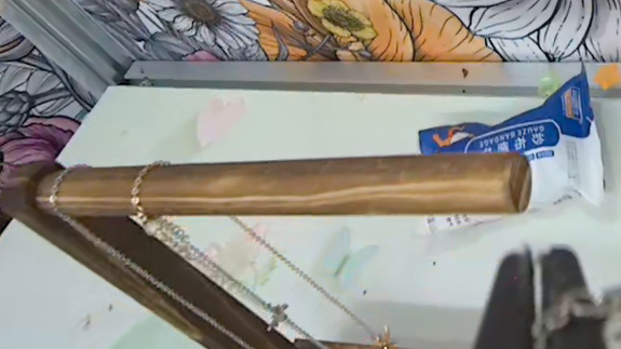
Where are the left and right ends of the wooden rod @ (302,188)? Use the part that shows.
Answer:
(32,194) and (529,183)
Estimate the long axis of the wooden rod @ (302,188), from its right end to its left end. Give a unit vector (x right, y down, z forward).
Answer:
x=-0.77, y=-0.02, z=0.64
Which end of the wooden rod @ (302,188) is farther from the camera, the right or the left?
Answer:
Left
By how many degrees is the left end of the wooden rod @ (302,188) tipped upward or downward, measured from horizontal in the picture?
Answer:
Down by 1°
